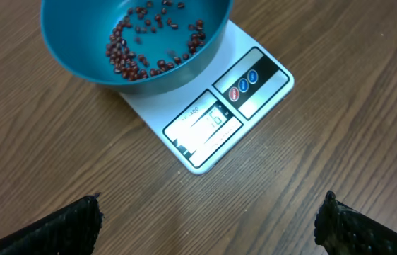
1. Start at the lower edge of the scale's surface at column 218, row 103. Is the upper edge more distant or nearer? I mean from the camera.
more distant
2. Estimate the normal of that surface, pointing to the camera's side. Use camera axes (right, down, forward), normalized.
(-0.09, -0.20, -0.98)
